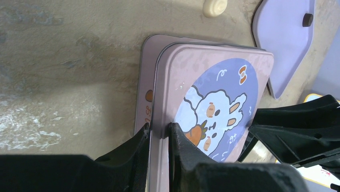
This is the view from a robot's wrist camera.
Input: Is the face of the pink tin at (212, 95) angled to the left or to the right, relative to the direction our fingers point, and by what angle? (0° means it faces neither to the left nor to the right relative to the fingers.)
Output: To the right by 39 deg
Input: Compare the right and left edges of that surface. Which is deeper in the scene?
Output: The right edge
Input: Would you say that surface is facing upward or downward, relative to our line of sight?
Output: Downward
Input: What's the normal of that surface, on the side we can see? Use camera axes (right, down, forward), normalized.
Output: x=0.60, y=0.35, z=-0.72
